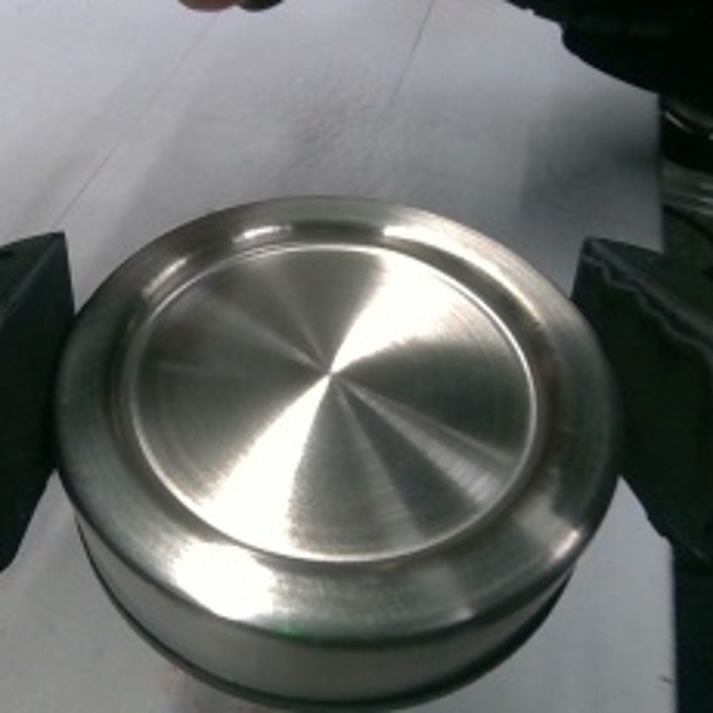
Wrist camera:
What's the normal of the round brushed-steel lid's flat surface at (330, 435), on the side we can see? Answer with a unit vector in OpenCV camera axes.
(0.07, -0.61, -0.79)
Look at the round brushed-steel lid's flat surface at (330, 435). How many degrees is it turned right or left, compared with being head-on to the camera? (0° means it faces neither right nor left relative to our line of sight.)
Right by 3 degrees.
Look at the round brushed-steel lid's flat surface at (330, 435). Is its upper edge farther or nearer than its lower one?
Farther.
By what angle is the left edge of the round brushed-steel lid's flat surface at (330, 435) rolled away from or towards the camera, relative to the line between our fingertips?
Away by 1 degree.
